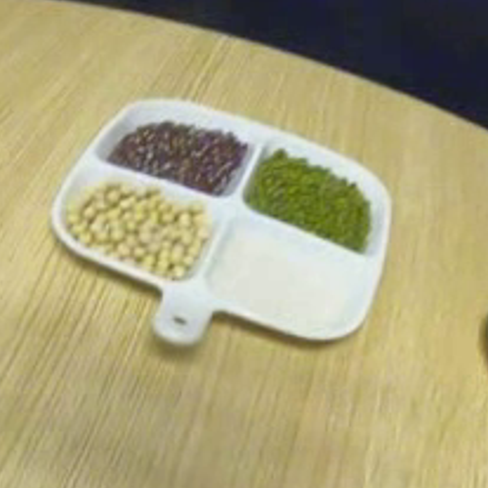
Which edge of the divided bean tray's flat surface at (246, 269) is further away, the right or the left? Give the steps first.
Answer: Normal (right, down, forward): x=0.25, y=-0.65, z=-0.72
Result: right
